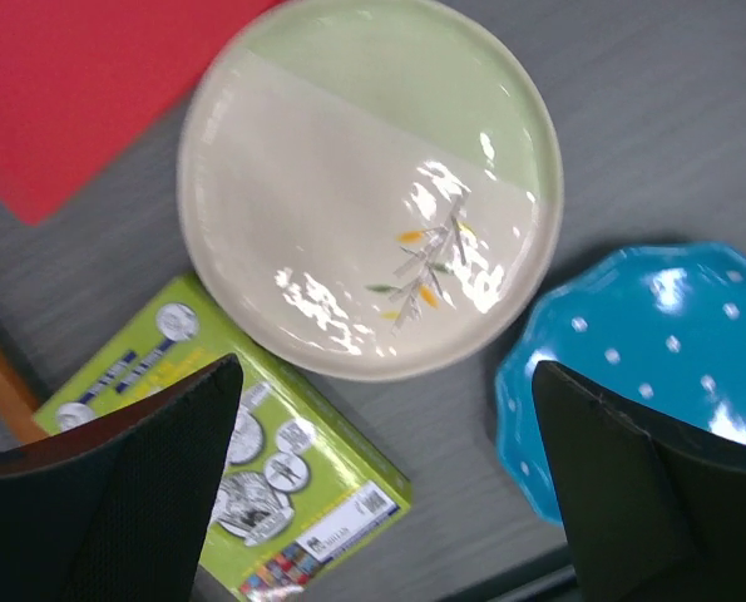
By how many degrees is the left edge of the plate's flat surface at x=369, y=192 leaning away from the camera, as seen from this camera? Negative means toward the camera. 3
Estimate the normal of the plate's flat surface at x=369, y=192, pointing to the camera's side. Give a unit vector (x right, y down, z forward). x=-0.04, y=0.24, z=-0.97
